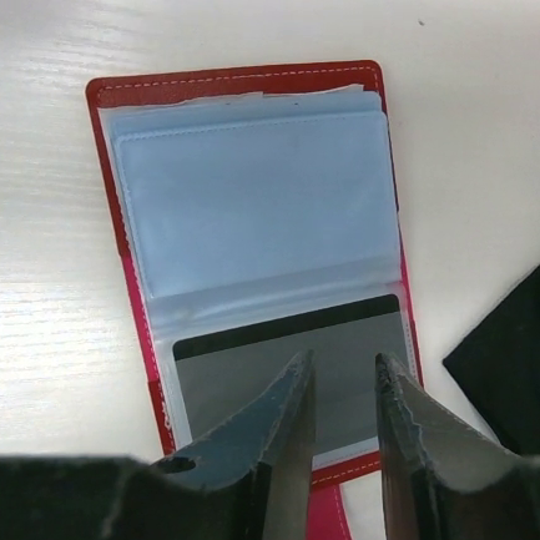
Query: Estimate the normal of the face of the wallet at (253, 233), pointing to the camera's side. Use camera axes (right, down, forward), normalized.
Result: x=0.19, y=0.04, z=-0.98
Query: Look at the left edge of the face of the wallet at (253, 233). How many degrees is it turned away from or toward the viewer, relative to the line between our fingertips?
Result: toward by 19°
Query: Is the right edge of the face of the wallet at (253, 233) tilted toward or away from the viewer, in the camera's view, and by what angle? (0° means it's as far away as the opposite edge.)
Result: away by 9°
